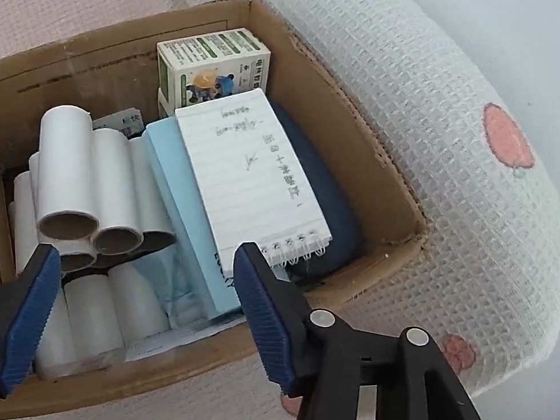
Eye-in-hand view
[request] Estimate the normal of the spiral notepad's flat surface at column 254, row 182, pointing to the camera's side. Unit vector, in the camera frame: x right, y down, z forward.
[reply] (0.15, -0.40, -0.90)
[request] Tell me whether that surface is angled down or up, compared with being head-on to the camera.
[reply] Up
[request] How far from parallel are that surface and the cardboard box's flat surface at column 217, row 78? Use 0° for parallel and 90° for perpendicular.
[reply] 79°
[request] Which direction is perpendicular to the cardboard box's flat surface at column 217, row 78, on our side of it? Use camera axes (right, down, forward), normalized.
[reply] (0.47, 0.75, -0.47)
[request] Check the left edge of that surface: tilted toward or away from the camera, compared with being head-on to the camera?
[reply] Toward the camera
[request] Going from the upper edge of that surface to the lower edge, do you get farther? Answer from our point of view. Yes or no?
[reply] Yes
